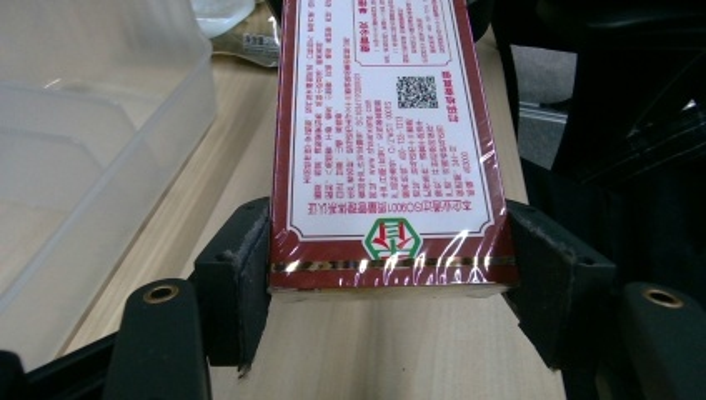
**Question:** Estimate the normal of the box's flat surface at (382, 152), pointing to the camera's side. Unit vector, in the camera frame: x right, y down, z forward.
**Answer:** [0.02, -0.35, -0.94]

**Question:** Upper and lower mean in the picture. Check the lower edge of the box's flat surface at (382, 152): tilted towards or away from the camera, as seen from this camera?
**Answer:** towards

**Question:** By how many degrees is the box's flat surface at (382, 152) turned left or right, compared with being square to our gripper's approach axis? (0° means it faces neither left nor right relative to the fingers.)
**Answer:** 2° right

